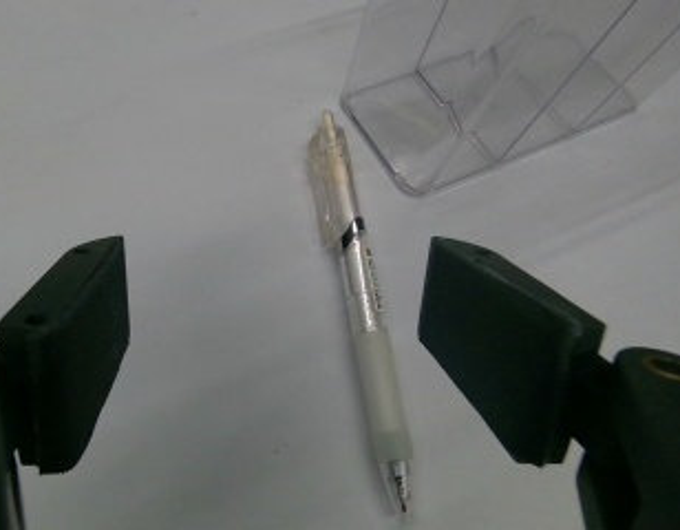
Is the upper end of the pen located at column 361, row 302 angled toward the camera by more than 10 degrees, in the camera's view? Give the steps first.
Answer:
Ends: upper column 319, row 113; lower column 406, row 511
Axis, lower to upper (right, down, forward): (-0.18, -0.91, 0.38)
Result: No
